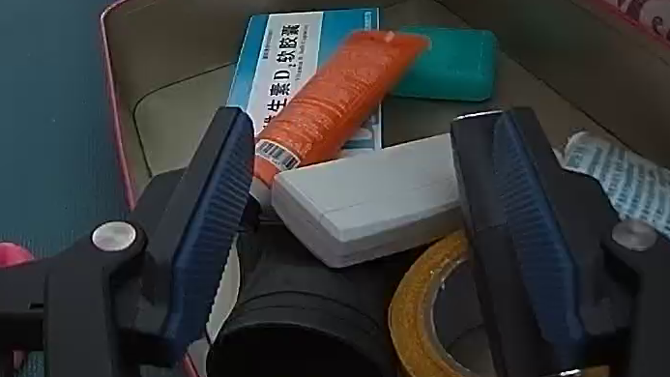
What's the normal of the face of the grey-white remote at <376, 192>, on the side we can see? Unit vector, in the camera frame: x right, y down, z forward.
(-0.06, -0.76, -0.65)
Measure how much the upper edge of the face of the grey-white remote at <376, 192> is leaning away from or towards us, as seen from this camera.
Away by 49 degrees.
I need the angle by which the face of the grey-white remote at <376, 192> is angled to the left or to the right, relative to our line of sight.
Left by 2 degrees.
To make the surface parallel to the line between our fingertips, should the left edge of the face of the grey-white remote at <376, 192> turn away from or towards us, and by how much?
Turn it towards us by 2 degrees.
